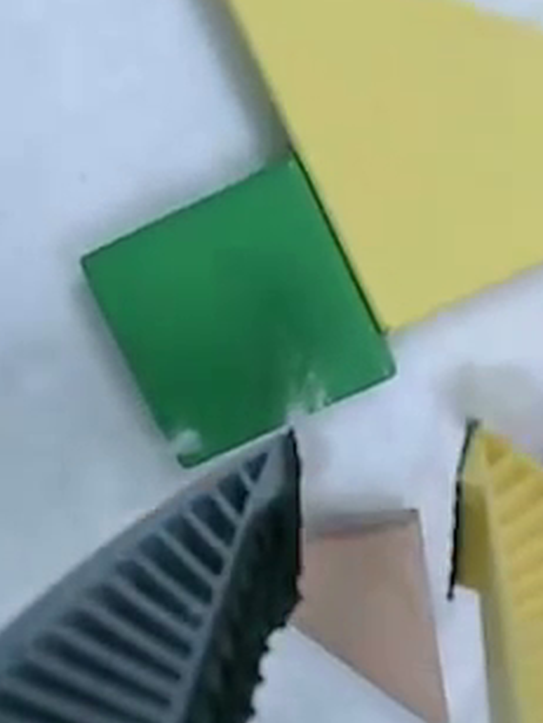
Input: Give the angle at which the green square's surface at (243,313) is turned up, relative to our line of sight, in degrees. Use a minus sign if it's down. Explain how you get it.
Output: Normal (right, down, forward): [-0.09, 0.17, -0.98]
Result: -7
